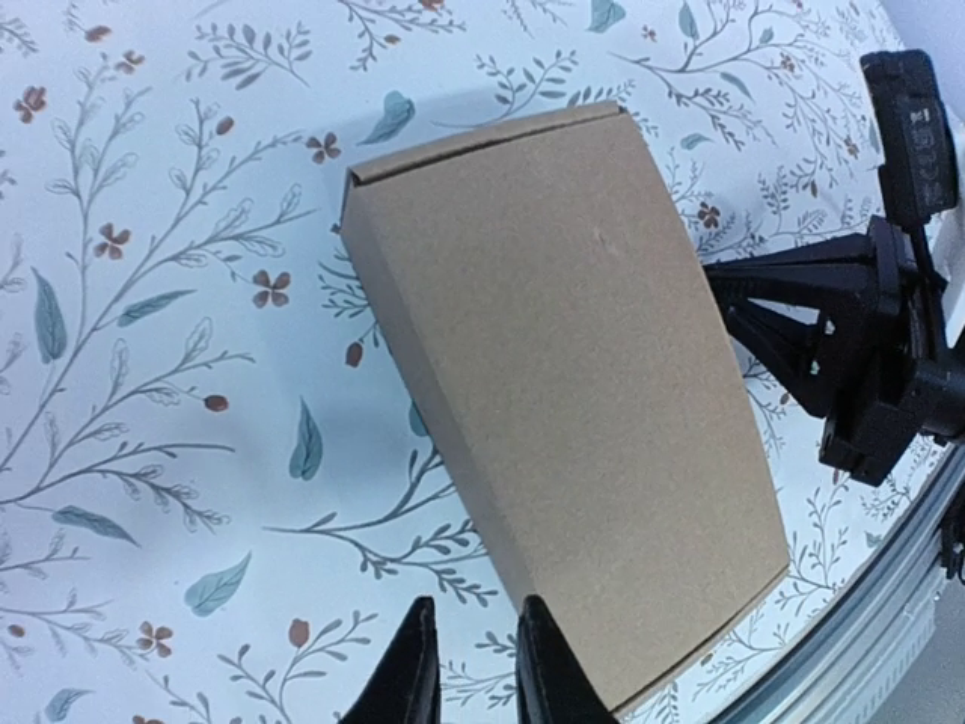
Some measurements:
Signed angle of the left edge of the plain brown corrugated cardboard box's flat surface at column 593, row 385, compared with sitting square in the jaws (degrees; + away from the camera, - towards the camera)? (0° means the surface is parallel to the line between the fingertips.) -16
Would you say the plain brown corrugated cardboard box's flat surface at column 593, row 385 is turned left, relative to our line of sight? no
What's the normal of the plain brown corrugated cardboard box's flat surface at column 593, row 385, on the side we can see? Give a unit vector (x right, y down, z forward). x=0.29, y=-0.06, z=-0.96
